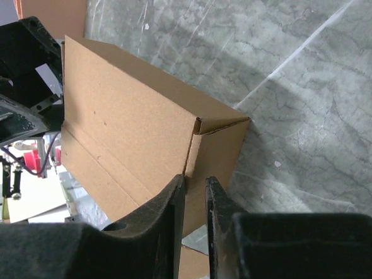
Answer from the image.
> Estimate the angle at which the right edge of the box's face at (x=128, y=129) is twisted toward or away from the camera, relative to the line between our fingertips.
41° toward
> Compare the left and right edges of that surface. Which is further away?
left
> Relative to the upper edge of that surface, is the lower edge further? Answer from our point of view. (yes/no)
yes
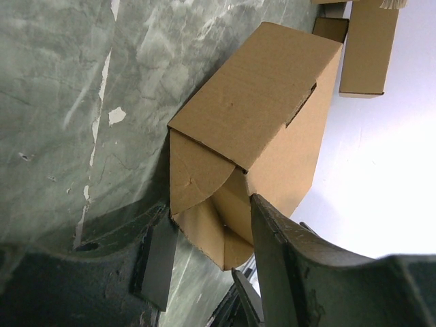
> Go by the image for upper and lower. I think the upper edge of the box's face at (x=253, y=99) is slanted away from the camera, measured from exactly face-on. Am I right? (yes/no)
yes
